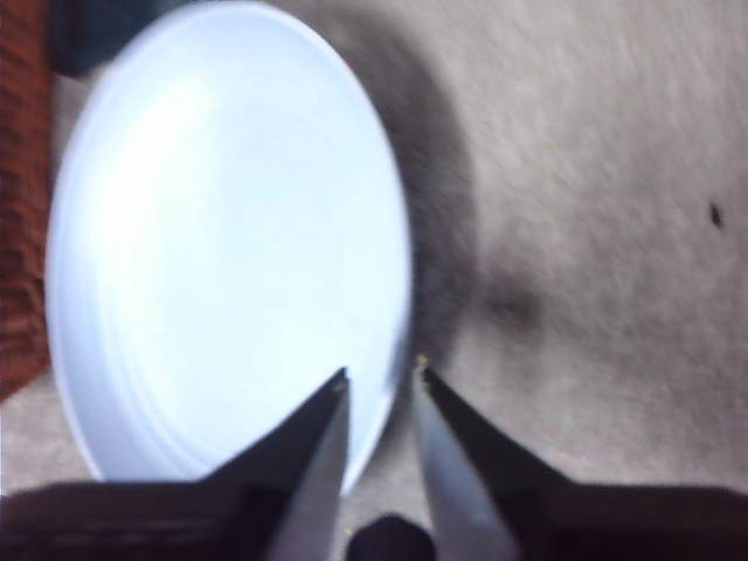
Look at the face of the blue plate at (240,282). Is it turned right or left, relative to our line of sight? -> Left
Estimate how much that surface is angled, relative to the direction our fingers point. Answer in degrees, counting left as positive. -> 36
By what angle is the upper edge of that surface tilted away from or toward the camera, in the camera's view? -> 3° away
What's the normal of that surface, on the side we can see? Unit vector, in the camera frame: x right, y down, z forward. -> (-0.56, -0.03, -0.82)
